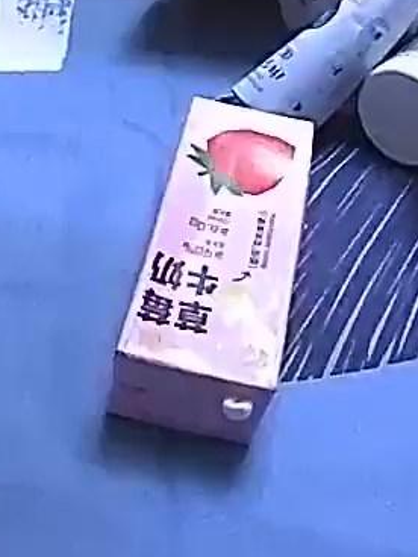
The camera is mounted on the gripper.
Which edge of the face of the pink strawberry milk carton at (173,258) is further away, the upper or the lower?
Upper
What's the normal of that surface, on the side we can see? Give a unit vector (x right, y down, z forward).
[0.17, -0.59, -0.79]
